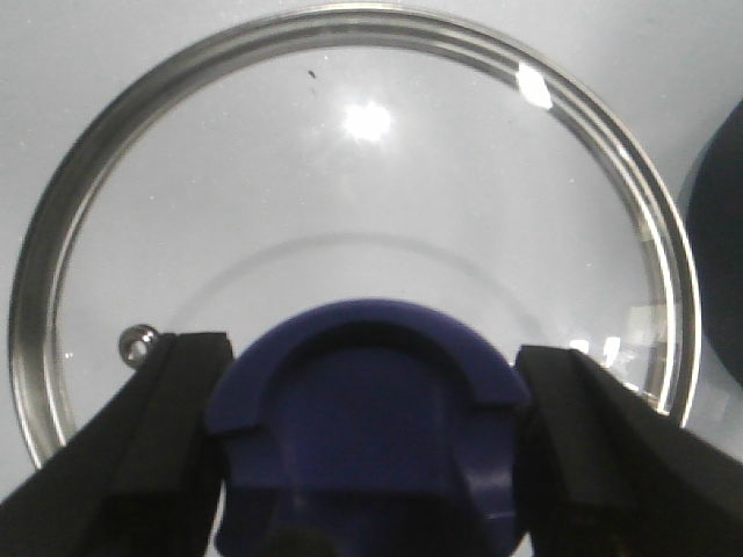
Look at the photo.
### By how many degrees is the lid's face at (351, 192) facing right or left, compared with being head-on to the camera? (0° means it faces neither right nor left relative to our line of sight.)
Right by 2°

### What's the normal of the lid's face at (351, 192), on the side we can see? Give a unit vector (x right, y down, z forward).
x=0.07, y=0.10, z=-0.99

